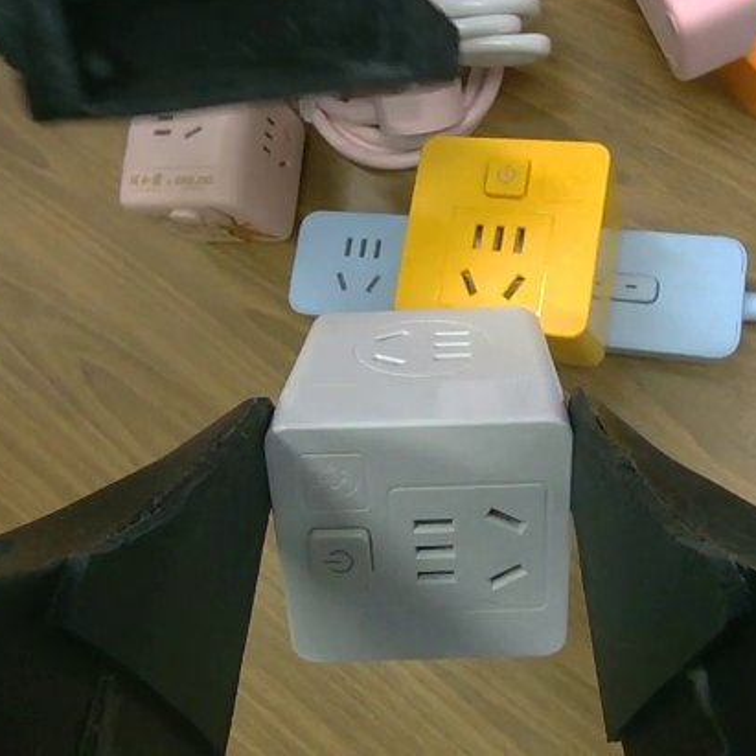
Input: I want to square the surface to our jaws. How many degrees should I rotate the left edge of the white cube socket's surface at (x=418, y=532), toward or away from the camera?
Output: 0°
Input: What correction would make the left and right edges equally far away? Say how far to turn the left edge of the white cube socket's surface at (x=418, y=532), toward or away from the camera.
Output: Turn it toward the camera by 3°
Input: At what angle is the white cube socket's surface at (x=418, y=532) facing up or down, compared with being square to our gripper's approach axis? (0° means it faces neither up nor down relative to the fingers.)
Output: Up by 34°
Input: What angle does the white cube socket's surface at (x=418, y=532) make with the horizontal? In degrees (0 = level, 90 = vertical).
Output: 30°
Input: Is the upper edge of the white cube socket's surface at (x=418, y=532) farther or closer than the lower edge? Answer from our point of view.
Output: Closer
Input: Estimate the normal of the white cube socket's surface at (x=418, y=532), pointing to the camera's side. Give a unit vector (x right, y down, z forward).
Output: (-0.10, 0.36, -0.93)
